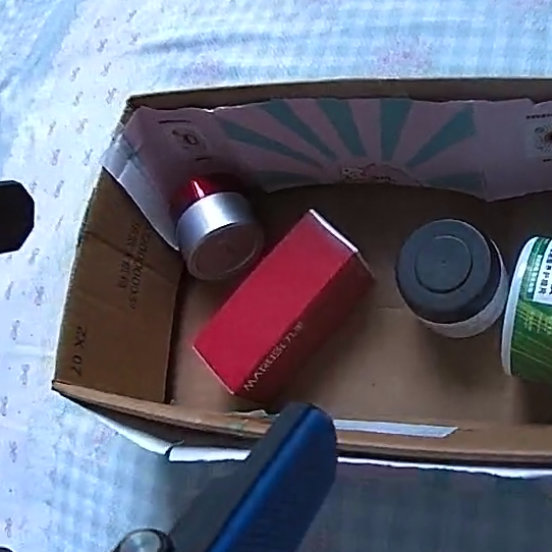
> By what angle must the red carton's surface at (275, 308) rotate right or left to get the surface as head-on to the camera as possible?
Turn it 25° right.
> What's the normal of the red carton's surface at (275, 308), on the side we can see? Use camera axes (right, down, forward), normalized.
x=-0.39, y=-0.34, z=-0.85
